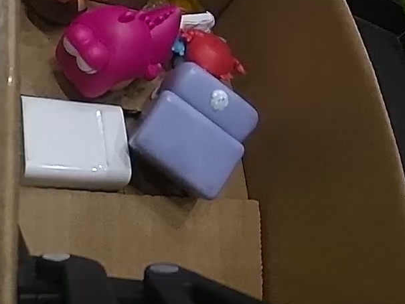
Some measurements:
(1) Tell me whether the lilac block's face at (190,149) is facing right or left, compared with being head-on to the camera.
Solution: Right.
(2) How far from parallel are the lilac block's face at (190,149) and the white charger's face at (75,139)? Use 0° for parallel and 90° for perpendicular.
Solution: 29 degrees.
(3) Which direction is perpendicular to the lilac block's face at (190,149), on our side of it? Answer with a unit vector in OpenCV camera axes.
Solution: (0.29, -0.02, -0.96)
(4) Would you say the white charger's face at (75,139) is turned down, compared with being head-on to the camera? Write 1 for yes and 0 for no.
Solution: 0
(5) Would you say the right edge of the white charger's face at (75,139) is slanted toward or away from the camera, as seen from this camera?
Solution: Away from the camera.
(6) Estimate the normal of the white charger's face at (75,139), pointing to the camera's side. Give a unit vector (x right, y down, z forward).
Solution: (0.56, -0.38, -0.73)
